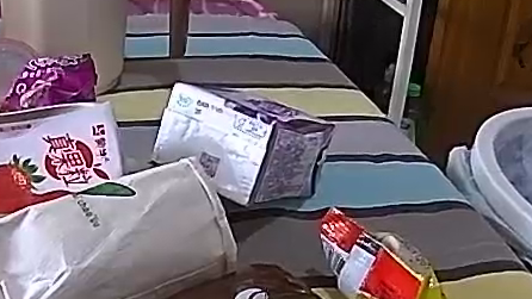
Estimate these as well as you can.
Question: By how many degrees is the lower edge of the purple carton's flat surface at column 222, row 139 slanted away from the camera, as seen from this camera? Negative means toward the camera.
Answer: -2

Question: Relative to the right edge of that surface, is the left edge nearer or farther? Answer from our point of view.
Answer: Farther.

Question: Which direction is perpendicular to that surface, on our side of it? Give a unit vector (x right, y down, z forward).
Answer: [-0.42, -0.02, -0.91]

